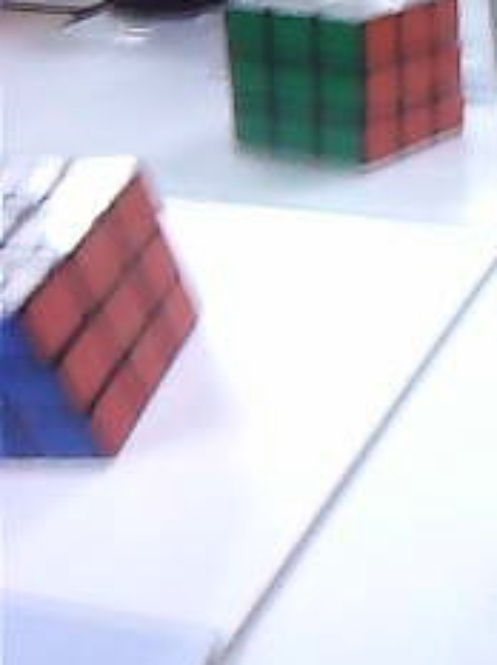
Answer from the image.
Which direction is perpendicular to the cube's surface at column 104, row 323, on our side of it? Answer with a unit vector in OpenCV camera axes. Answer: [0.89, 0.05, -0.46]
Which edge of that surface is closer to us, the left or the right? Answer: Left
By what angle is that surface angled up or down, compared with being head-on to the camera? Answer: 6 degrees down
